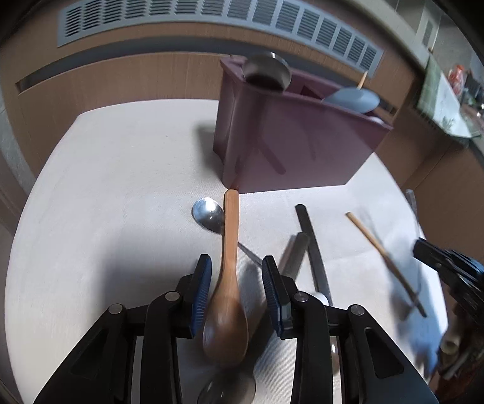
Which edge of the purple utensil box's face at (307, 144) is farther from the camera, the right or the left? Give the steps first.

Normal (right, down, forward): (0.28, 0.81, -0.51)
Result: Right

